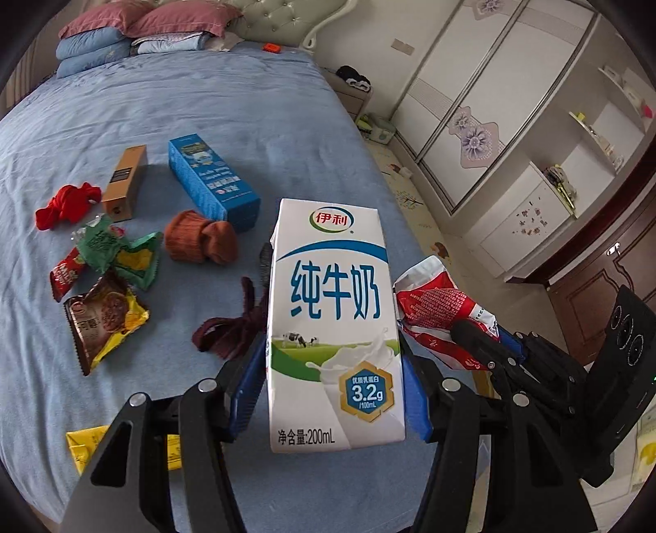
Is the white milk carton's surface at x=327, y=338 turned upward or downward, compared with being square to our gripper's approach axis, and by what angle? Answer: upward by 42°
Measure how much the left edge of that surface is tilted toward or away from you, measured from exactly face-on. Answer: toward me by 11°
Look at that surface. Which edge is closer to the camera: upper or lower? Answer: the lower edge
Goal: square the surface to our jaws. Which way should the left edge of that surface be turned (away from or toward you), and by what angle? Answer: turn it away from me by 11°
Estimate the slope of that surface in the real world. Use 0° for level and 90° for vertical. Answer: 12°
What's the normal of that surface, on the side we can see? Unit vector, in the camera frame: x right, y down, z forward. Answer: (0.19, -0.47, -0.86)
